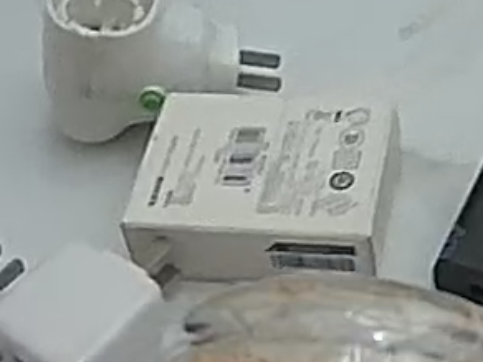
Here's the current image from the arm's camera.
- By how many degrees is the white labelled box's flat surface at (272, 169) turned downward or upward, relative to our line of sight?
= 44° up
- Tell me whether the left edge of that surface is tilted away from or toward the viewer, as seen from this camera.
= Away
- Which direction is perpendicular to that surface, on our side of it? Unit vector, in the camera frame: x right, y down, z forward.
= [-0.18, -0.67, -0.72]
